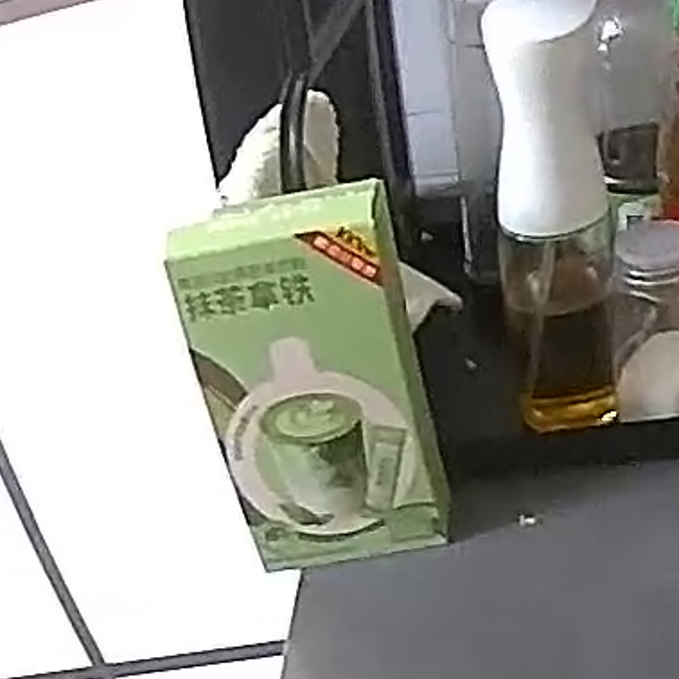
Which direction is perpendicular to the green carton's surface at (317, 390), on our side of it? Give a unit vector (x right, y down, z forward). [-0.12, 0.54, -0.84]
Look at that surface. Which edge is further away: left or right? the left edge
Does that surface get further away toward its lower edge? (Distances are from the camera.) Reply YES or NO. YES
